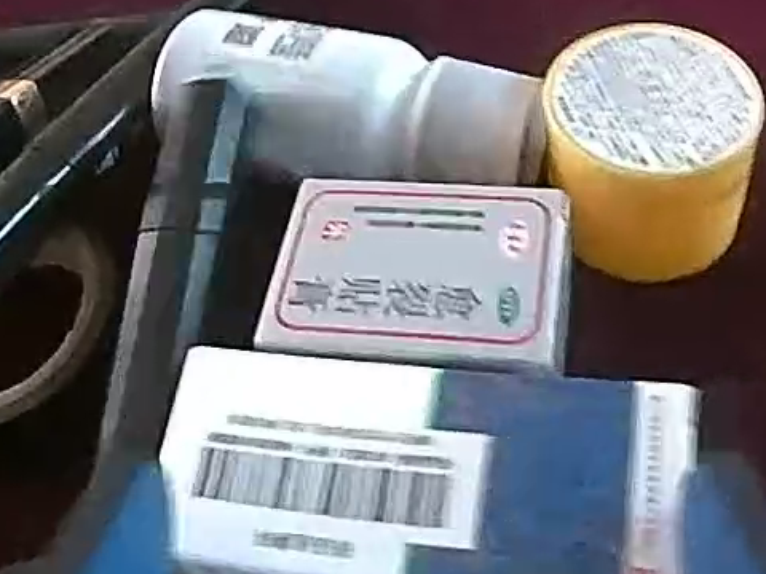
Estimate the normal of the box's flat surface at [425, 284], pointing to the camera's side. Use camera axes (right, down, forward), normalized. x=-0.17, y=-0.56, z=-0.81
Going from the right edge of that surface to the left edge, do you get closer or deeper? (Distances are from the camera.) Deeper
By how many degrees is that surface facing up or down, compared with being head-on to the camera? 35 degrees up
